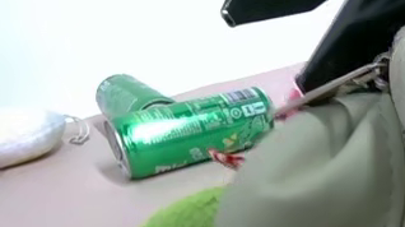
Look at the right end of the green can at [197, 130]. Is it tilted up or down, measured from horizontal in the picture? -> up
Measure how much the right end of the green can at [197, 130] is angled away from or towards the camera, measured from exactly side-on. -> 18 degrees away
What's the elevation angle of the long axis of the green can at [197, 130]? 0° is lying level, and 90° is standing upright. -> 0 degrees
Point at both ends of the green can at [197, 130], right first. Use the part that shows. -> [272, 109] and [115, 153]
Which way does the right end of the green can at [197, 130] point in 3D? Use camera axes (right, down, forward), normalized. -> x=0.90, y=-0.28, z=0.32
